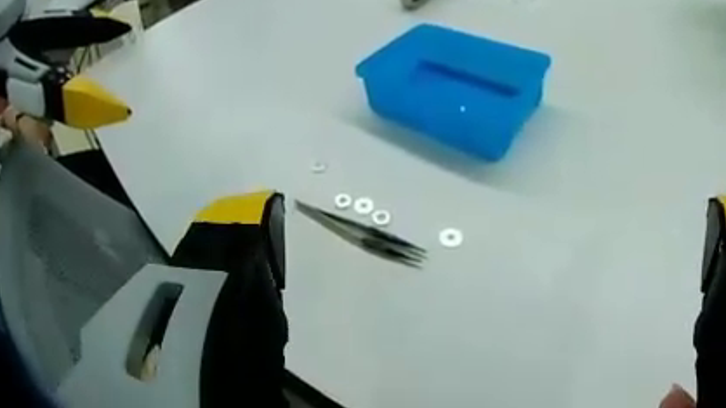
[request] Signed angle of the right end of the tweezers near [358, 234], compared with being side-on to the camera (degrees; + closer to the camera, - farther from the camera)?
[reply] 27
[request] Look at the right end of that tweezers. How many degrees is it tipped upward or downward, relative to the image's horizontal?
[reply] 23° downward
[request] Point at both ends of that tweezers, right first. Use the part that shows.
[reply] [425, 259] and [294, 203]
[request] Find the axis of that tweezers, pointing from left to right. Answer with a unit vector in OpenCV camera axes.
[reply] [0.83, 0.31, -0.46]
